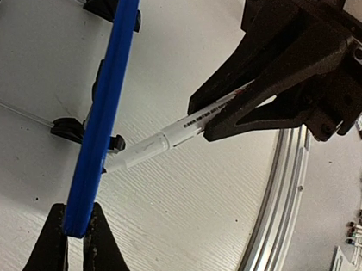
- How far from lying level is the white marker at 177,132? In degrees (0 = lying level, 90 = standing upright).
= 22°.
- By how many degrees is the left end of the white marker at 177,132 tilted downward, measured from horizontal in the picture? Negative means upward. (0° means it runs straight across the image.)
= 31
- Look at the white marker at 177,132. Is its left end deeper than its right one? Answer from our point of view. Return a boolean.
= False
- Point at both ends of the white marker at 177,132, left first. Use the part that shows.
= 105,171 and 247,87
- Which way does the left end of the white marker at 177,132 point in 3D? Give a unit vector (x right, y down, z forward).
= x=-0.81, y=0.48, z=-0.35
